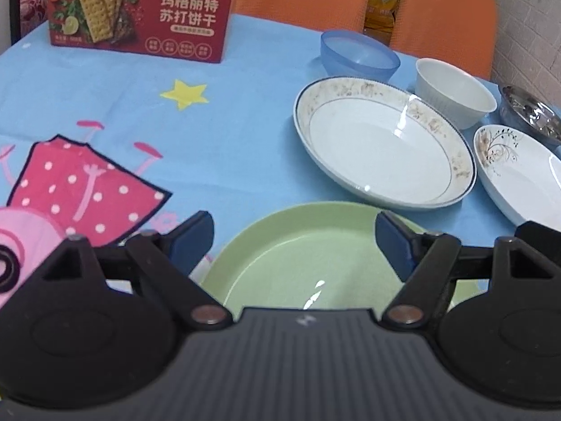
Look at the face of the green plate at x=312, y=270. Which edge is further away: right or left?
right

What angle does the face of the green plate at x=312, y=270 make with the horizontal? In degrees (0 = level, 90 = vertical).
8°

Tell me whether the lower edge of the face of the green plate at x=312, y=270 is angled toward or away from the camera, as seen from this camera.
toward

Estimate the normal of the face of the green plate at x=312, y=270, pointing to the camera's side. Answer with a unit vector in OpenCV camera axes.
x=0.22, y=-0.49, z=-0.84

